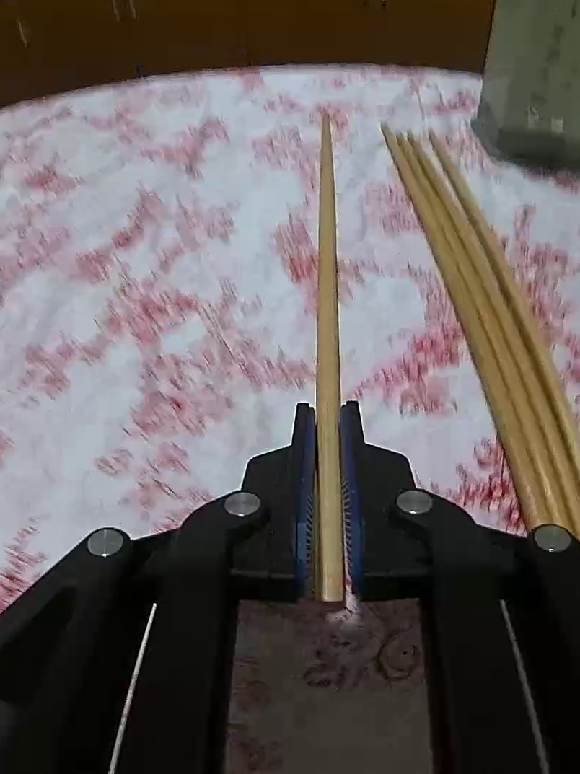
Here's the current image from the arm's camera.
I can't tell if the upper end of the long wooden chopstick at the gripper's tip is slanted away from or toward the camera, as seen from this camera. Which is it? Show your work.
Ends: upper (326, 114); lower (329, 601)
Axis, lower to upper (right, down, forward): (0.05, -0.85, 0.53)
Result: away

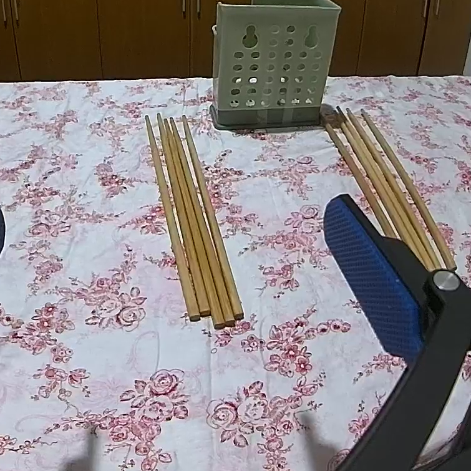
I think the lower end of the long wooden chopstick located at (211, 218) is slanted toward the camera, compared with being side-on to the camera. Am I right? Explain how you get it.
Ends: lower (240, 320); upper (182, 116)
Axis, upper to lower (right, down, forward): (0.24, 0.72, -0.66)
Result: yes

